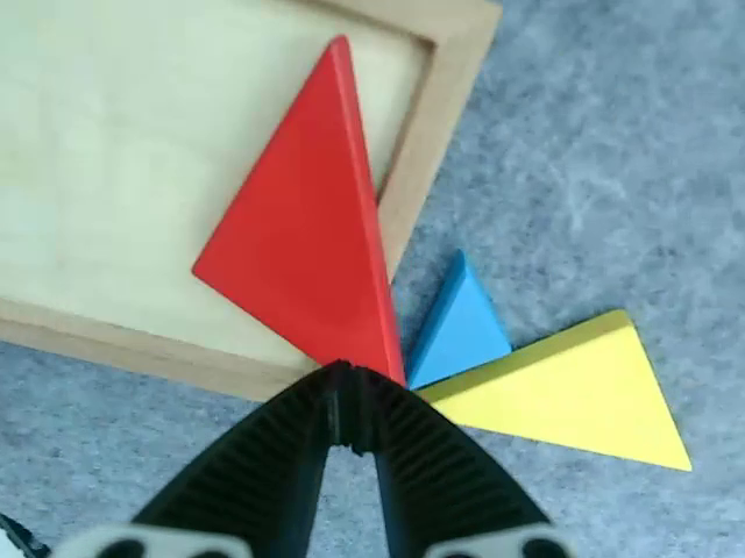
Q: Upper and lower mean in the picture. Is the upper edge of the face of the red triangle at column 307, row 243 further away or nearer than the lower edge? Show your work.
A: Normal (right, down, forward): (-0.15, 0.51, -0.85)
Result: Nearer
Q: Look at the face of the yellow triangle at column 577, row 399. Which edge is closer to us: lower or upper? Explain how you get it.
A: Normal (right, down, forward): (-0.04, 0.48, -0.88)
Result: Upper
